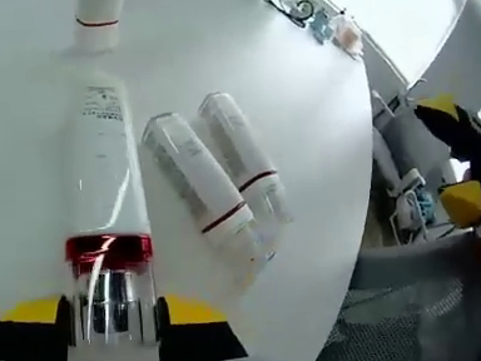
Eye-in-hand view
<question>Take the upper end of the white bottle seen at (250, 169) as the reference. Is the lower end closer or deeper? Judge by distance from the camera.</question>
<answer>Closer.</answer>
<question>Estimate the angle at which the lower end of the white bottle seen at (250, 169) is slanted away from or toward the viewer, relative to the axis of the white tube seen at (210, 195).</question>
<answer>9° toward.</answer>
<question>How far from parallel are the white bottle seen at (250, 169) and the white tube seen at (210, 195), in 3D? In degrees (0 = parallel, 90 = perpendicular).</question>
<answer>12°.</answer>
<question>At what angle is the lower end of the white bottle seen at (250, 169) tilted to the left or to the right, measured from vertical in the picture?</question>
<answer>28° right.</answer>
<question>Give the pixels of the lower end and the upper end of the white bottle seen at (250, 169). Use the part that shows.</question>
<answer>(285, 245) and (207, 96)</answer>
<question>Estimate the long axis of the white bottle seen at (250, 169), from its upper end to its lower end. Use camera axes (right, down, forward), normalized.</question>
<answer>(0.46, 0.87, -0.18)</answer>
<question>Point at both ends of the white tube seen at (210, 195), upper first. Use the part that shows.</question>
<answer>(153, 117) and (261, 277)</answer>
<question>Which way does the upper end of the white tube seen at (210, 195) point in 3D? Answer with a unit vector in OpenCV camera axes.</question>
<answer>(-0.59, -0.81, 0.03)</answer>
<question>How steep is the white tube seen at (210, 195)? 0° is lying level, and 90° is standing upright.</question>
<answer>2°.</answer>
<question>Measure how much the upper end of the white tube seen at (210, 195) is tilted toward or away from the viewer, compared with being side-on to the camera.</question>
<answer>3° away.</answer>
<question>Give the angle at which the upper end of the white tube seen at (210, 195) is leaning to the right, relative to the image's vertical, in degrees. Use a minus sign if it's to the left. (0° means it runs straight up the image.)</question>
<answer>-34</answer>
